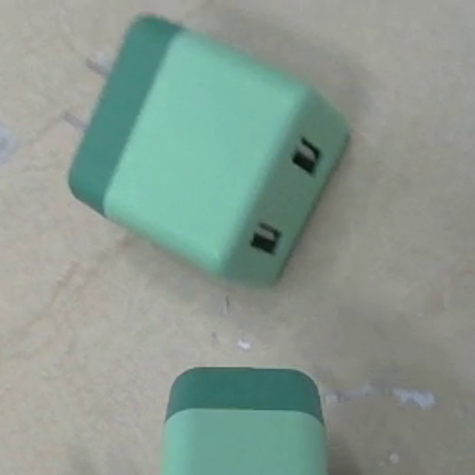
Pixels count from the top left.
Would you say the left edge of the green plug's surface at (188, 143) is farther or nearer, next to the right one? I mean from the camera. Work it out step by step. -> Normal (right, down, forward): [-0.43, -0.17, -0.88]
Result: farther
